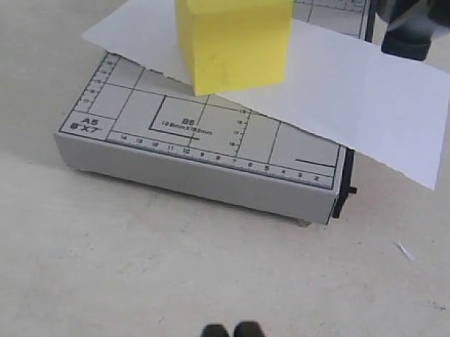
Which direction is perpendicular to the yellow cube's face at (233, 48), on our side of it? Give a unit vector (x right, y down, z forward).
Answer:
[0.25, 0.74, -0.62]
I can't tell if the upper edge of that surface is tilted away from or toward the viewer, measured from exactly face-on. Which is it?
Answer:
toward the viewer
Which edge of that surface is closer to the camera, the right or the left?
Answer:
the left edge
